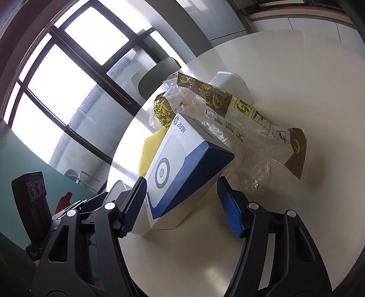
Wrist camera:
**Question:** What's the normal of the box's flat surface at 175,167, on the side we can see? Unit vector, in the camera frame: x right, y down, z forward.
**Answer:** (-0.79, -0.24, -0.56)

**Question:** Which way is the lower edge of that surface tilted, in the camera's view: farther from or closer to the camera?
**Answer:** closer

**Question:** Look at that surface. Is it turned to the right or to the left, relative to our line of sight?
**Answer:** left

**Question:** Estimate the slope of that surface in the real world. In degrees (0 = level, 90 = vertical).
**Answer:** 21 degrees

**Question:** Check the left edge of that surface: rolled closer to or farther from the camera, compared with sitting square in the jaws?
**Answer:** farther

